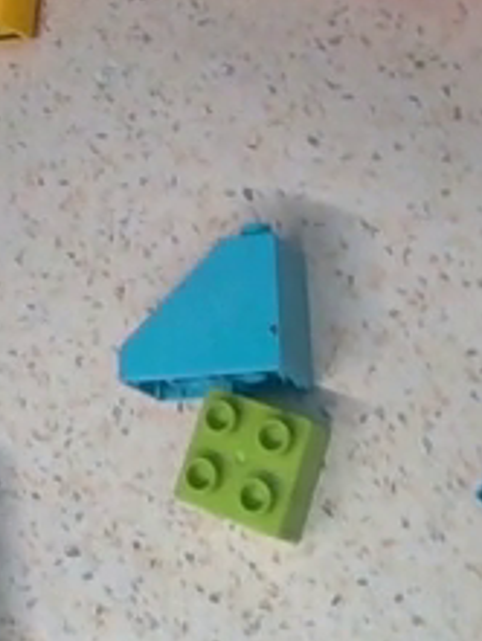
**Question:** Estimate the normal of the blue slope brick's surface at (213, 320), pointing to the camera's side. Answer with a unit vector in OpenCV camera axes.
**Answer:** [-0.33, -0.22, -0.92]

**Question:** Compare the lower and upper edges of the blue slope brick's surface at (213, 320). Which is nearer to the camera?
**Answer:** Lower

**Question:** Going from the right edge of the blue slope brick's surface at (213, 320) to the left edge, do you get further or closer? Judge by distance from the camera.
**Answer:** Further

